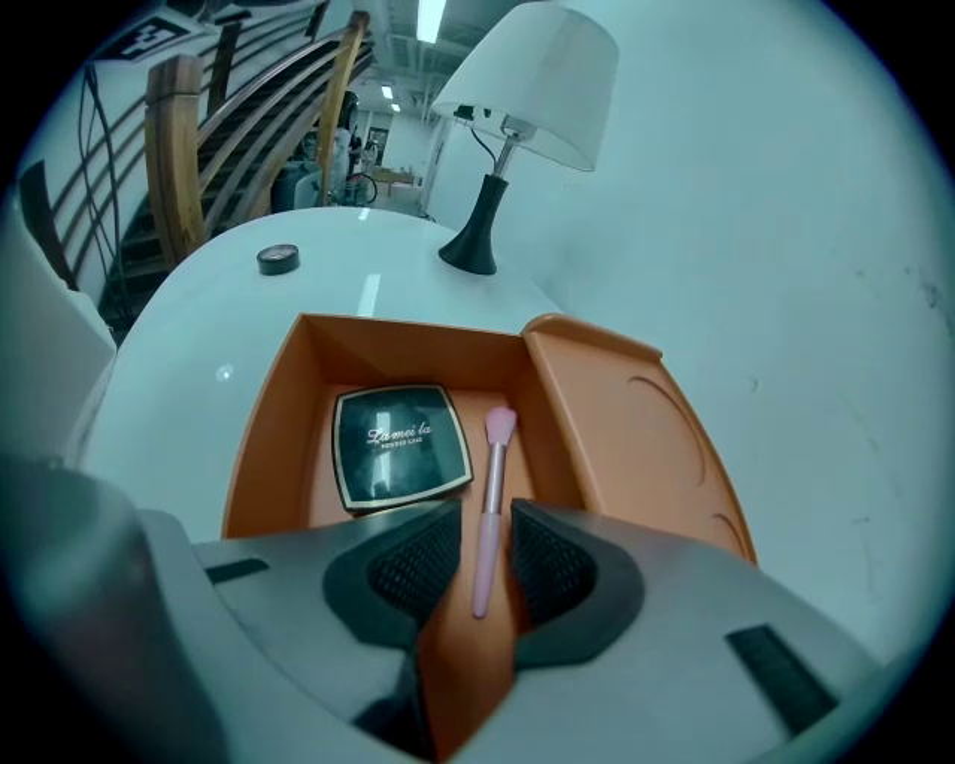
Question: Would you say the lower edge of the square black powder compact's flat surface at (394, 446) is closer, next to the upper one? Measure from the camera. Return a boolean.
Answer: True

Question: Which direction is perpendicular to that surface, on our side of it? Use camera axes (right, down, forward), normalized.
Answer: (0.26, -0.59, -0.76)

